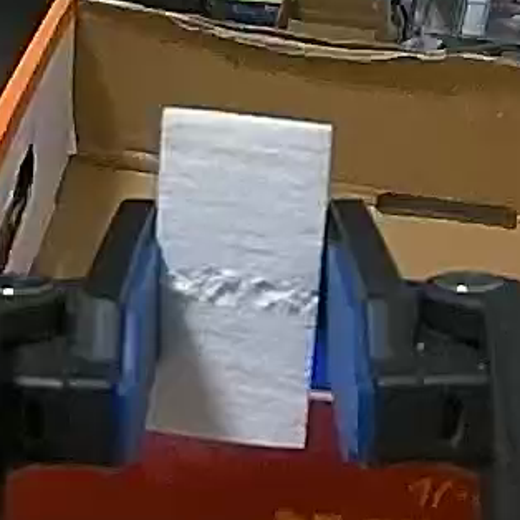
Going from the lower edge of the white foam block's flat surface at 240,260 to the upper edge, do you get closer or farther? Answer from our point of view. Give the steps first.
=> Normal (right, down, forward): x=-0.07, y=0.16, z=-0.99
Result: Closer
